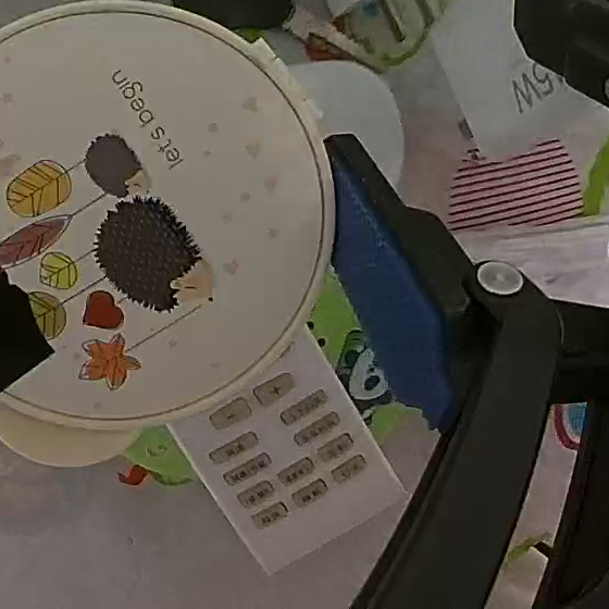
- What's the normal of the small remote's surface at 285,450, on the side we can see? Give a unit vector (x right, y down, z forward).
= (0.28, 0.14, -0.95)
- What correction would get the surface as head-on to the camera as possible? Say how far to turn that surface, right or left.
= Turn it 16 degrees left.
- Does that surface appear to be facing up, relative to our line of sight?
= No.
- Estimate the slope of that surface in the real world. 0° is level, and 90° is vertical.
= 2 degrees.
